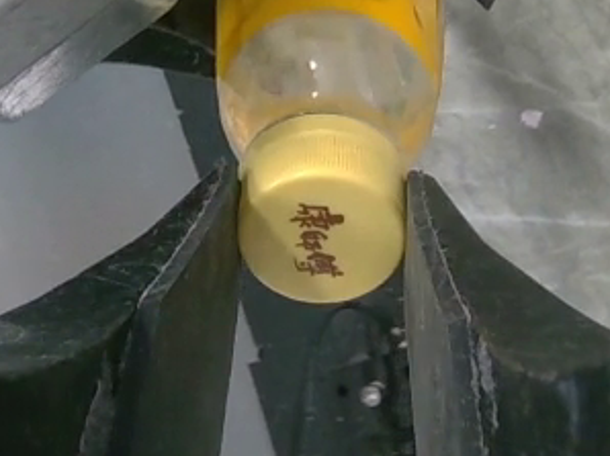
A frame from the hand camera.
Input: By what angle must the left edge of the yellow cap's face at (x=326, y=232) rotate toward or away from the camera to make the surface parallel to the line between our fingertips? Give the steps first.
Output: Normal (right, down, forward): (-0.06, 0.66, -0.75)
Line between the fingertips: (1.00, 0.01, -0.07)
Result: 0 deg.
